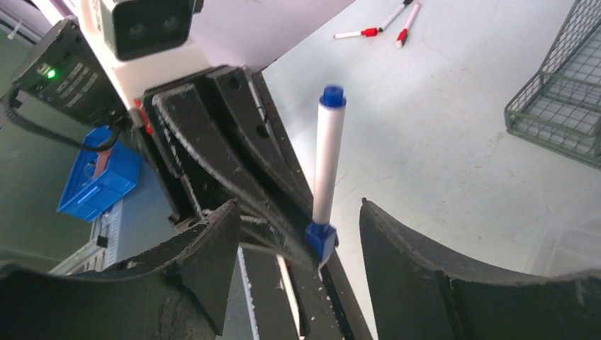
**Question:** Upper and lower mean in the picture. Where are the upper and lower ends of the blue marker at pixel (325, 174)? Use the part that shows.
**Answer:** (332, 85) and (318, 264)

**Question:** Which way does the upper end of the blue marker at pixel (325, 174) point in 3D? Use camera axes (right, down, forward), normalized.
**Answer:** x=-0.01, y=-0.70, z=-0.72

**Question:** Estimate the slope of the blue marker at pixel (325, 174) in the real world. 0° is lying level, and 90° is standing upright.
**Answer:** 58 degrees

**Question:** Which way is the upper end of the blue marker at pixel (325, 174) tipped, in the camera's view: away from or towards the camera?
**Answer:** towards

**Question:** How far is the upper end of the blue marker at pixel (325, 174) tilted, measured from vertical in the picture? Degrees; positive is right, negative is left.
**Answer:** 4

